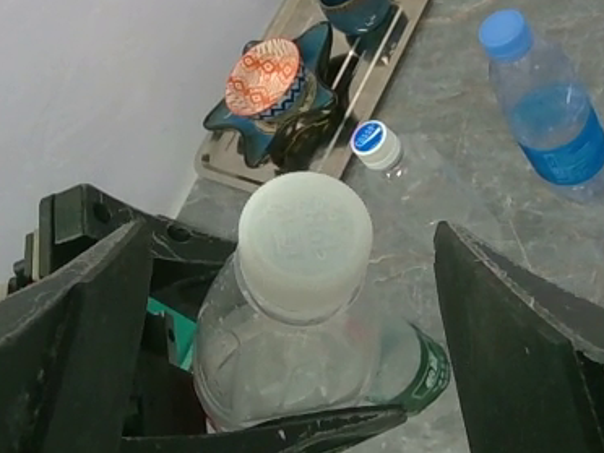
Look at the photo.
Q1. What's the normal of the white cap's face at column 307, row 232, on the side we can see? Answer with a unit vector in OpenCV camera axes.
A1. x=0.00, y=-0.46, z=-0.89

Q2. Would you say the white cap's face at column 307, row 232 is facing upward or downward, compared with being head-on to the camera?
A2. up

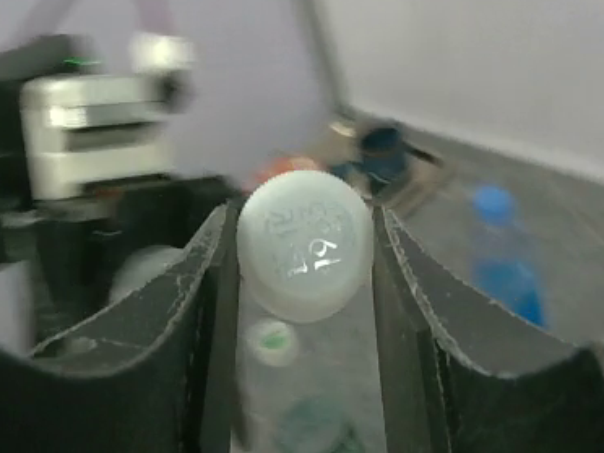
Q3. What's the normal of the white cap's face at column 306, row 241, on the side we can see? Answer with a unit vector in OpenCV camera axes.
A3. x=0.04, y=-0.01, z=-1.00

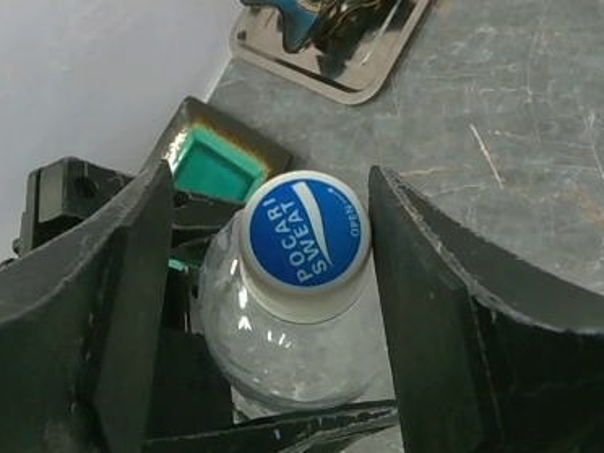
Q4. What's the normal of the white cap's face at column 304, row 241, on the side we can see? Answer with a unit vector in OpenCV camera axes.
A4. x=-0.02, y=-0.12, z=-0.99

